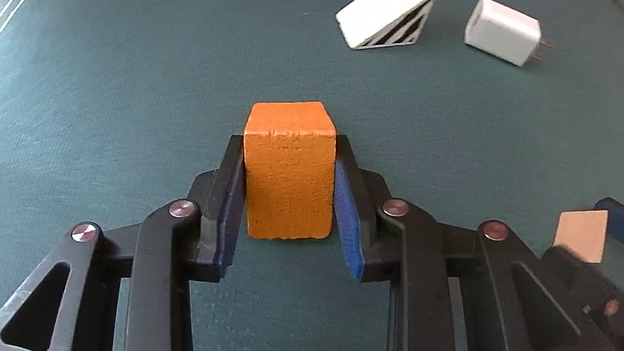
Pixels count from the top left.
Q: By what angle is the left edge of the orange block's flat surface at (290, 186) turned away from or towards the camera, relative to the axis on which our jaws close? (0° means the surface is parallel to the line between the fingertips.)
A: 0°
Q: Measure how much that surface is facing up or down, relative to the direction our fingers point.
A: up by 9°
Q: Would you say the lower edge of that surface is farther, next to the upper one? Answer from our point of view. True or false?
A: true
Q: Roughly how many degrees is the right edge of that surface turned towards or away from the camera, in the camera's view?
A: 0°
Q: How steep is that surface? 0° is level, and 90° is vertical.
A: 48°
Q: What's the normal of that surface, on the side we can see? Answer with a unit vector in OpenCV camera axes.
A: x=0.07, y=0.45, z=-0.89
